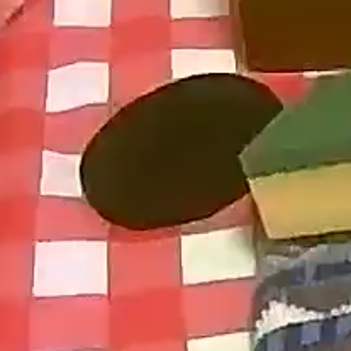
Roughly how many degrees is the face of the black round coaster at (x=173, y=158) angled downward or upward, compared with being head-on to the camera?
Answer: Up by 43°.
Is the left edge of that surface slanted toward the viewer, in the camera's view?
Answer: No.
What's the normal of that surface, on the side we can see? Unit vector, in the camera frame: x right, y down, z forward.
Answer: x=-0.11, y=-0.67, z=-0.74
